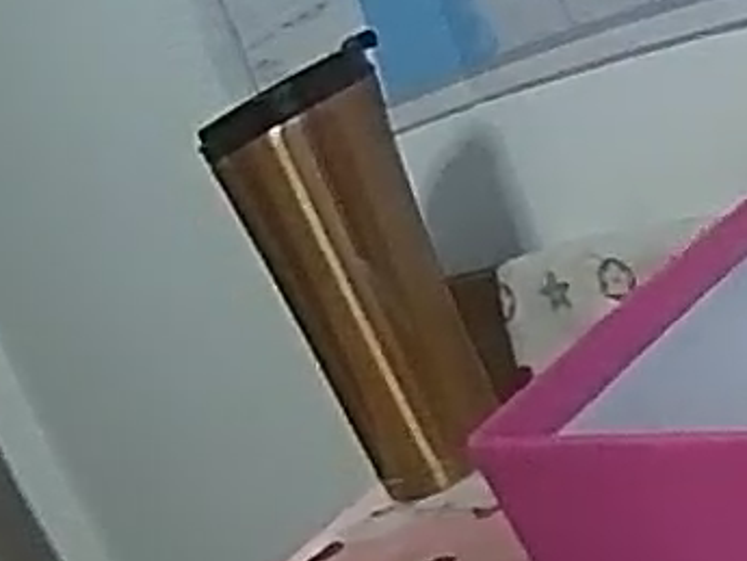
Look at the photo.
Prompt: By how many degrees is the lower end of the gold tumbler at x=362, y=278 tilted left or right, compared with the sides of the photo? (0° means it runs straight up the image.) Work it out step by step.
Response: Ends: lower x=459, y=480; upper x=278, y=73
Result: 24 degrees right

